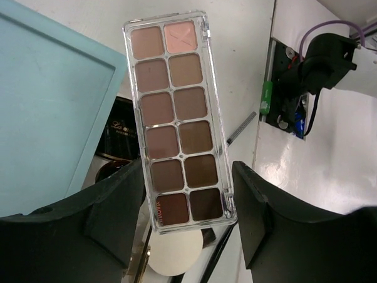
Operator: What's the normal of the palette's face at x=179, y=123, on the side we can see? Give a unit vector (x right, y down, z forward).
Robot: x=-0.04, y=-0.02, z=-1.00
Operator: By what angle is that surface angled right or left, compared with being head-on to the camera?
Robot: 5 degrees left
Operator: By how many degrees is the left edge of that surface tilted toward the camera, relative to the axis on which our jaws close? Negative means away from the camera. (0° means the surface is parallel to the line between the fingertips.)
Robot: 1
